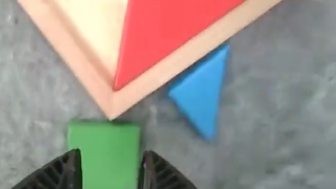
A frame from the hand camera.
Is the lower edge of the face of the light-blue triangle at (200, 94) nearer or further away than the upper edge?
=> Further away
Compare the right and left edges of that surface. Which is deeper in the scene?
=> Right
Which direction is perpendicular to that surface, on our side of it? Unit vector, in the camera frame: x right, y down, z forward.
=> x=0.22, y=0.24, z=-0.95
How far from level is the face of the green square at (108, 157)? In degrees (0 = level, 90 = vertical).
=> 2 degrees
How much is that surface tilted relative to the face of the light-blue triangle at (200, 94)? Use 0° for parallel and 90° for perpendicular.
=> 4 degrees
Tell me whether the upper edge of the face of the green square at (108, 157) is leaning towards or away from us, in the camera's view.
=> Towards
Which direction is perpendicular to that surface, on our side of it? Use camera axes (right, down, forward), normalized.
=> x=0.22, y=0.16, z=-0.96
